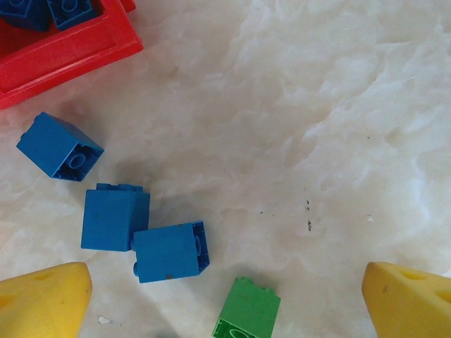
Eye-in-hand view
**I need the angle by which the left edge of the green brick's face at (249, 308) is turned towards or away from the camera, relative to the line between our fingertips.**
towards by 8 degrees

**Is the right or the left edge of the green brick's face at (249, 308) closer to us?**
left

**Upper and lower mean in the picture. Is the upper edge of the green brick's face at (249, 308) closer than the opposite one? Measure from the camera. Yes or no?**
no

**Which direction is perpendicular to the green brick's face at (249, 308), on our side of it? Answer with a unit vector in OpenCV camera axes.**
x=0.13, y=-0.77, z=-0.62

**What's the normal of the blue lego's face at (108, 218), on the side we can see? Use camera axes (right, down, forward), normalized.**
x=-0.12, y=-0.15, z=-0.98

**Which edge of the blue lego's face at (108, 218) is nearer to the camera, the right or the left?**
right

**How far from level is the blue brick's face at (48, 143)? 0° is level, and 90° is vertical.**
1 degree

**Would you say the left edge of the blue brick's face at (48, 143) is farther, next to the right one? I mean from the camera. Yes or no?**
yes

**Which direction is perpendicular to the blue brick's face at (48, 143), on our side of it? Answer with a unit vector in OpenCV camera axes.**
x=-0.14, y=-0.15, z=-0.98

